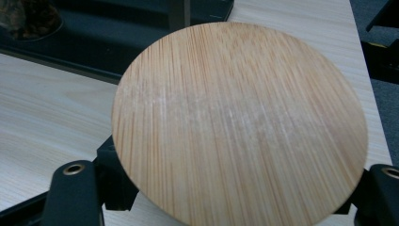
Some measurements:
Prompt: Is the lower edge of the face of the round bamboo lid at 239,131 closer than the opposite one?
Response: Yes.

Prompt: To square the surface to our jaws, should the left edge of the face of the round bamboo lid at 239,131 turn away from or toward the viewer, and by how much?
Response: Turn it toward the viewer by 1 degree.

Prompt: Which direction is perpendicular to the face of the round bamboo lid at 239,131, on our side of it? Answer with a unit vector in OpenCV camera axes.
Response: [-0.01, -0.51, -0.86]

